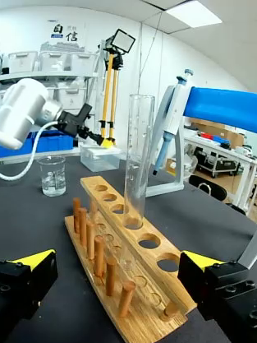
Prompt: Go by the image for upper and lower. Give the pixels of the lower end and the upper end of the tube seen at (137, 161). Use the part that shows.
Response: (132, 228) and (141, 94)

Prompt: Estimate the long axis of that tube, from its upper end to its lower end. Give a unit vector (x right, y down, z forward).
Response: x=-0.04, y=0.93, z=0.37

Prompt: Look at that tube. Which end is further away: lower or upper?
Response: Lower

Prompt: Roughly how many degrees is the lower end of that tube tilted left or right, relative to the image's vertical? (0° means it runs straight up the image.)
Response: Left by 4 degrees

